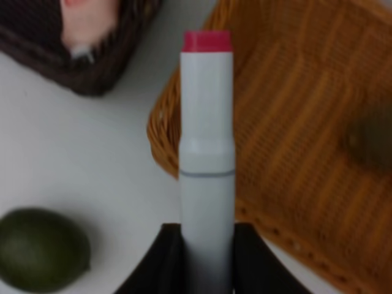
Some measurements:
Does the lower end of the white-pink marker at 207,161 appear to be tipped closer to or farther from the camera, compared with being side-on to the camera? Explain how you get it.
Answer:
Ends: lower 209,293; upper 205,31
Axis, upper to lower (right, down, forward): x=0.02, y=0.98, z=0.18
Result: farther from the camera
